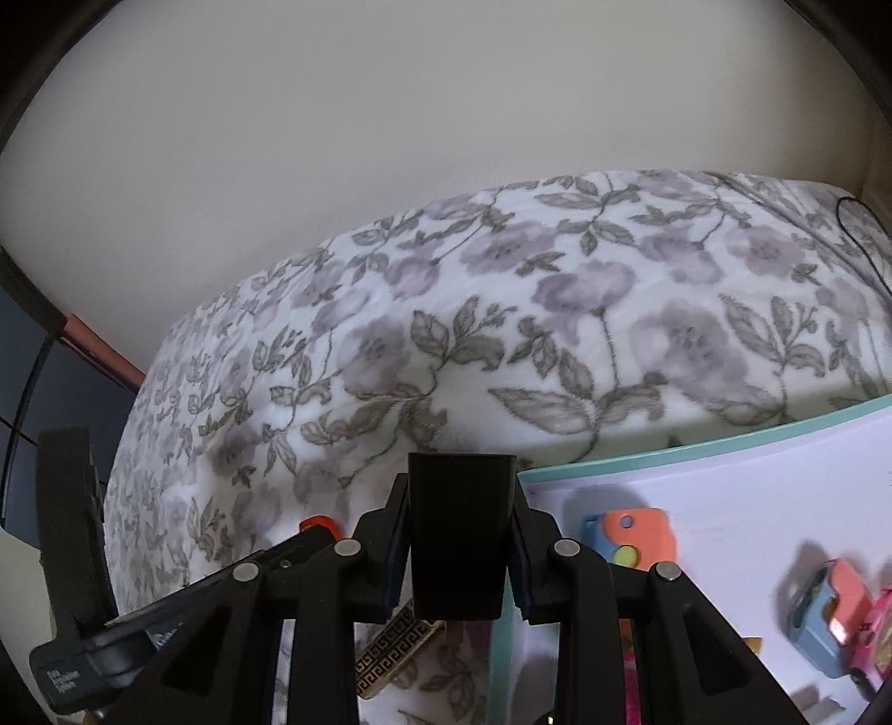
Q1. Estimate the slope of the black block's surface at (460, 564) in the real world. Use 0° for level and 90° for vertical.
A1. 42°.

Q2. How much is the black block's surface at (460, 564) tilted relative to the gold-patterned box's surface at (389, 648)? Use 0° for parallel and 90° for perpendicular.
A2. 40°.

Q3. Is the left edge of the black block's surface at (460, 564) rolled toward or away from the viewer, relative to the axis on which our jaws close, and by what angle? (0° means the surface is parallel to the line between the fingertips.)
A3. 0°.

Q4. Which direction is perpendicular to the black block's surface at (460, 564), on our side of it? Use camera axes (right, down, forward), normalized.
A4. (-0.02, 0.03, -1.00)

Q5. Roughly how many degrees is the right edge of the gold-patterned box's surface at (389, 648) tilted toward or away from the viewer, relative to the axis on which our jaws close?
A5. Toward the viewer by 21°.

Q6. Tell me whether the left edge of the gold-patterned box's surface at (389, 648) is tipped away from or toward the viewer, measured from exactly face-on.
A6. Away from the viewer.

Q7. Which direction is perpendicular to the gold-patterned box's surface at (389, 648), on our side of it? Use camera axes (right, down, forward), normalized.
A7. (-0.36, -0.52, -0.77)

